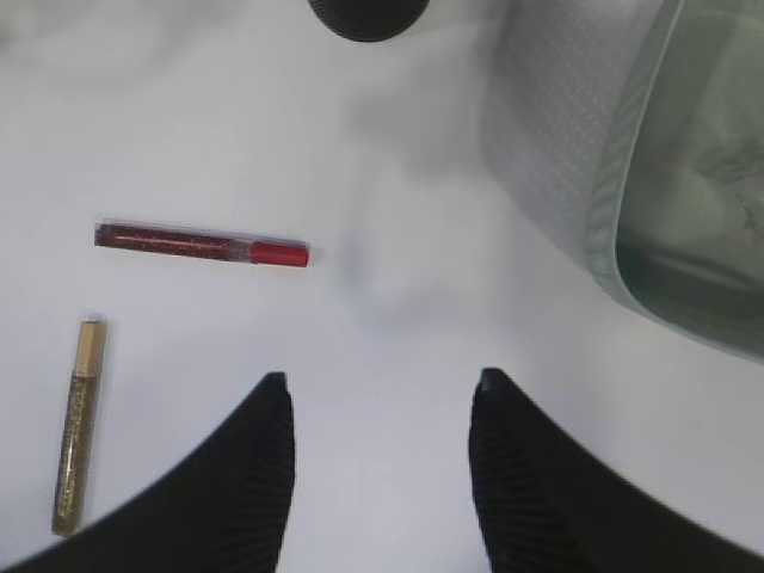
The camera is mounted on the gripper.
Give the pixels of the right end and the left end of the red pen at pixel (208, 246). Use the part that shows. (308, 257) and (95, 234)
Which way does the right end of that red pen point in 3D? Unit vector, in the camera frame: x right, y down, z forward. [0.99, 0.11, -0.09]
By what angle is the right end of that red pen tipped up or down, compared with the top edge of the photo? down by 6 degrees
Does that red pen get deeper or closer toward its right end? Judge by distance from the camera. closer
